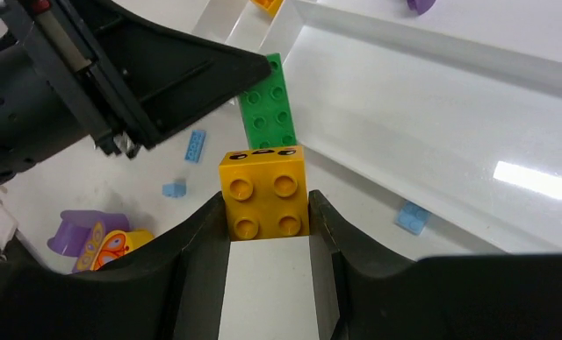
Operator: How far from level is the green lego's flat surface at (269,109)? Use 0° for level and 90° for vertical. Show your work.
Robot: Normal (right, down, forward): x=0.21, y=0.20, z=-0.96
Up: x=-0.51, y=-0.18, z=-0.84
Result: 49 deg
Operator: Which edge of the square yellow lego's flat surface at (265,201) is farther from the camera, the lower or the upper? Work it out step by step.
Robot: Normal (right, down, forward): x=-0.06, y=0.26, z=-0.96
Result: the lower edge
